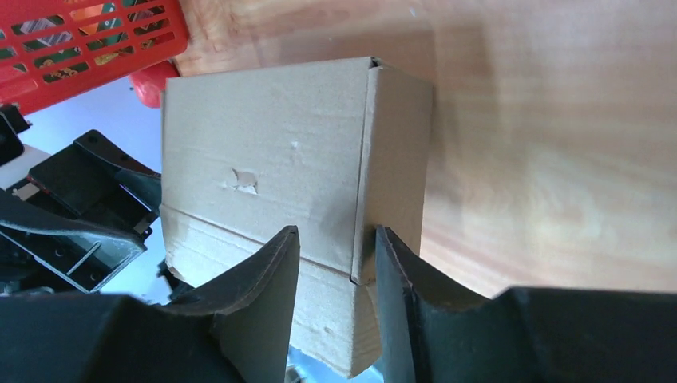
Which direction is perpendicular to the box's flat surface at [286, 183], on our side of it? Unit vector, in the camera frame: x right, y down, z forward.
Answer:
(-0.64, 0.08, -0.76)
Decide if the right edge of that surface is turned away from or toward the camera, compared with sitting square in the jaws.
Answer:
toward
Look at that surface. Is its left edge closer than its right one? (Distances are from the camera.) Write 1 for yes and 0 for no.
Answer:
0
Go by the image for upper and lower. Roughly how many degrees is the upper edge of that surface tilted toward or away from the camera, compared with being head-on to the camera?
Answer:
toward by 5 degrees
